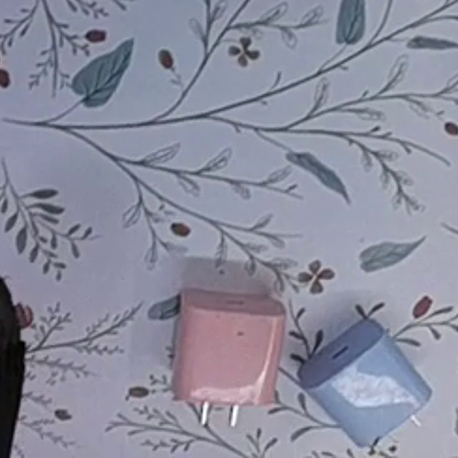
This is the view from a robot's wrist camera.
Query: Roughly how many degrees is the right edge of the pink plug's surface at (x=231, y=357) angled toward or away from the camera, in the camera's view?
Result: Away by 8 deg.
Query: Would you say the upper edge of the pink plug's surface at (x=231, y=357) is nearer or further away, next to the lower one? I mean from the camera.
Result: Nearer.
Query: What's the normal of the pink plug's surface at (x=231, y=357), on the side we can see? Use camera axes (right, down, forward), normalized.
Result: x=0.12, y=0.21, z=-0.97
